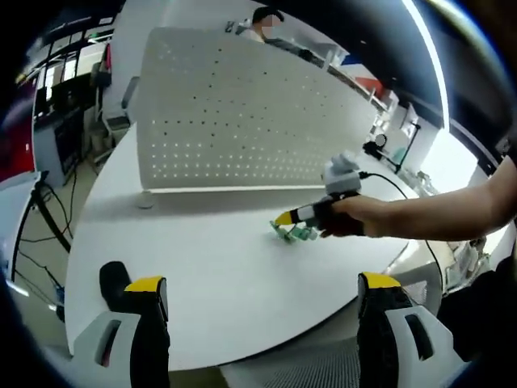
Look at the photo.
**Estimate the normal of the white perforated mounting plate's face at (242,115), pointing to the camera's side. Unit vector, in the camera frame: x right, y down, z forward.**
(0.37, 0.64, -0.67)

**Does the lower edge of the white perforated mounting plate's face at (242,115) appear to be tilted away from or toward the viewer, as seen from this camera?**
Away

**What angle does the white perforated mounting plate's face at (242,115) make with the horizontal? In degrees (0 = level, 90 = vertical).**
90 degrees

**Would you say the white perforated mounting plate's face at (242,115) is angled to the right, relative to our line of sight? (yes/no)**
Yes

